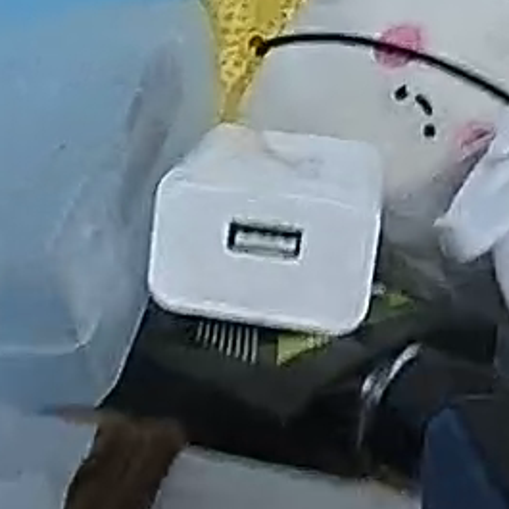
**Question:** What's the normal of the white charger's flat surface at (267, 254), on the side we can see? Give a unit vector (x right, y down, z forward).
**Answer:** (-0.10, 0.07, -0.99)

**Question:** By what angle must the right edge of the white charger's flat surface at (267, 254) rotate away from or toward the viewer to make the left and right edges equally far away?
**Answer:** Turn it 5° away from the viewer

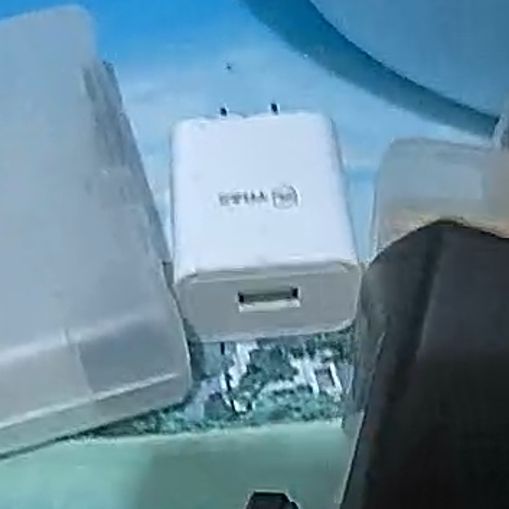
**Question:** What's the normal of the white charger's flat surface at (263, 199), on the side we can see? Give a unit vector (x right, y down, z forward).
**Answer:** (-0.05, -0.61, -0.79)

